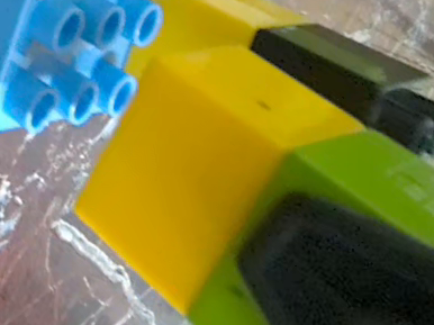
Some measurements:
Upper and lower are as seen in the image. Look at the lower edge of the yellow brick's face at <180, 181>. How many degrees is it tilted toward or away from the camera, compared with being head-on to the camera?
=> 7° away from the camera.
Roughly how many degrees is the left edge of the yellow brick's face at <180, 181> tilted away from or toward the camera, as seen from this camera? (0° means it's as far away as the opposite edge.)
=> 22° away from the camera.
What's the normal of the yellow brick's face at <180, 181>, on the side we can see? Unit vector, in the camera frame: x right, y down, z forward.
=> [-0.34, 0.09, -0.94]
